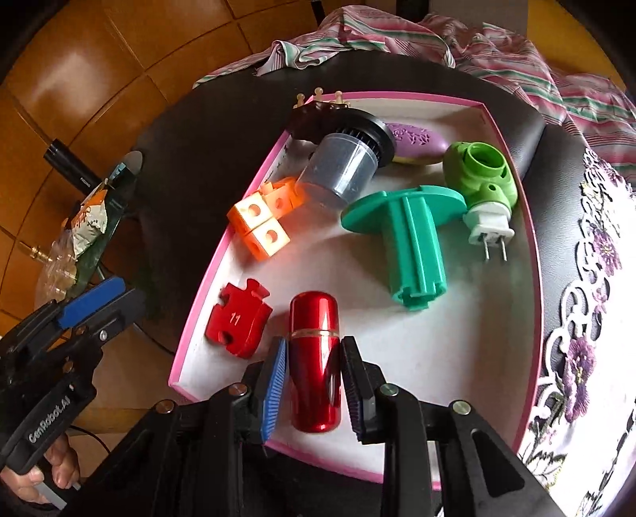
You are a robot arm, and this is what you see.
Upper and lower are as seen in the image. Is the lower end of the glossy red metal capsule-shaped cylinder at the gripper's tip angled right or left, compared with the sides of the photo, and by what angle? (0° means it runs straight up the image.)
0°
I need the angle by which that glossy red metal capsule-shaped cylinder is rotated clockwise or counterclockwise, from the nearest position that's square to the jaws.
0°
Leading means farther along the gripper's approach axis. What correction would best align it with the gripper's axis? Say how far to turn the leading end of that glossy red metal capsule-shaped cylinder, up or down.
turn it down by 55°
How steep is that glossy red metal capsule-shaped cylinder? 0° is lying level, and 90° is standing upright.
3°
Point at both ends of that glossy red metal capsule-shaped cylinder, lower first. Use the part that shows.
column 314, row 433 and column 314, row 290
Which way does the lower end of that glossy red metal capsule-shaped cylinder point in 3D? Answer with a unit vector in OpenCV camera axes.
[0.01, 0.91, -0.42]
